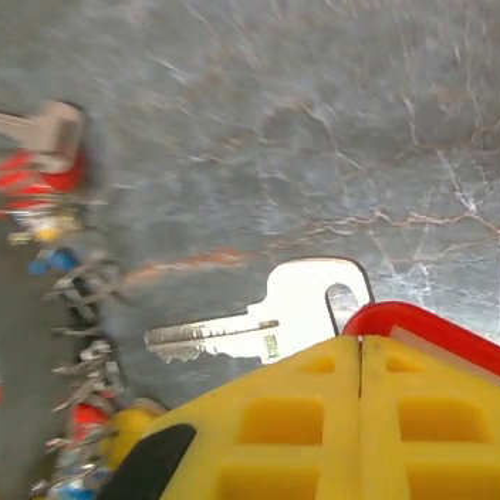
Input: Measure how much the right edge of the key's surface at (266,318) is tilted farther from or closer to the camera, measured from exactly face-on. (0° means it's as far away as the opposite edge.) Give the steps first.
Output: Normal (right, down, forward): x=-0.54, y=0.28, z=-0.79
Result: Closer to the camera by 34 degrees
